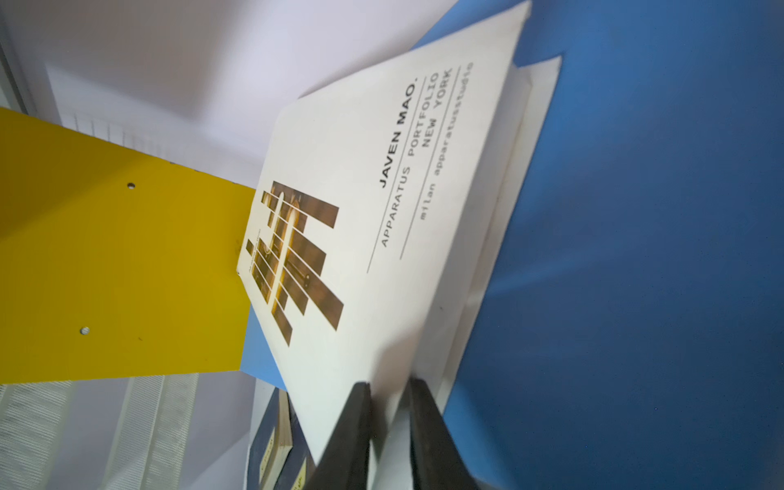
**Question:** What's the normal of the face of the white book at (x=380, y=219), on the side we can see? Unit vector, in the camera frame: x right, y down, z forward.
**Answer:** (-0.75, -0.21, -0.63)

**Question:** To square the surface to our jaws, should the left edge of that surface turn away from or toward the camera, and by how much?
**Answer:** Turn it toward the camera by 50 degrees.

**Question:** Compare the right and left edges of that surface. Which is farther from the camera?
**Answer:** The left edge.

